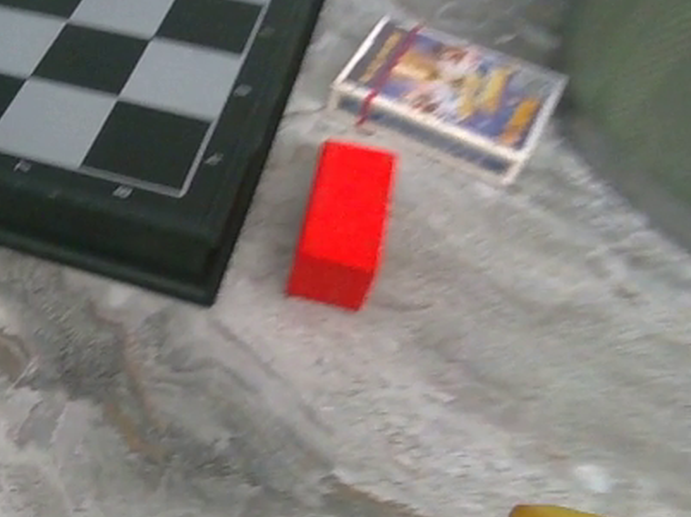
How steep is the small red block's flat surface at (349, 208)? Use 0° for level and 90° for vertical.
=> 1°
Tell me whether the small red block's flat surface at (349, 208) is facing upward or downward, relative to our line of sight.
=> upward
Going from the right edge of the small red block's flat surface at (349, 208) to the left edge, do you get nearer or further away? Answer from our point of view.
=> nearer
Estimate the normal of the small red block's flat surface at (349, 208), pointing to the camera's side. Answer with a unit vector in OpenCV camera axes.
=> x=0.21, y=-0.56, z=-0.80
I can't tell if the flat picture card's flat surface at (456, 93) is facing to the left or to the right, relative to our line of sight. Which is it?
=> to the right
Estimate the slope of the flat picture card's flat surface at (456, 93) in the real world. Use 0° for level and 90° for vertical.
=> 2°
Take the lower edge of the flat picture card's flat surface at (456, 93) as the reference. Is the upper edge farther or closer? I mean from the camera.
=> farther
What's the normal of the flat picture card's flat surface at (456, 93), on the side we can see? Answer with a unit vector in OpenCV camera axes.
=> x=0.20, y=-0.56, z=-0.80
